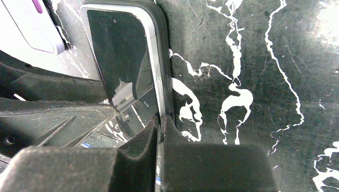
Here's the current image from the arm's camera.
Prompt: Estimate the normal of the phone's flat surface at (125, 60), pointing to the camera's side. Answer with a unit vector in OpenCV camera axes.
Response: (-0.55, 0.55, -0.63)

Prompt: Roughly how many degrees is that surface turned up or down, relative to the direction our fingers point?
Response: 8° up

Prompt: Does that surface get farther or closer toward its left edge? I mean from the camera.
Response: Farther

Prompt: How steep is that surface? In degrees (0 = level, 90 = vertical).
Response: 3°

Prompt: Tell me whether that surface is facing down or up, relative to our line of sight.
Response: Down

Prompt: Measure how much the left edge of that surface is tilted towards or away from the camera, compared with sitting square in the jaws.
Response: 34° away from the camera

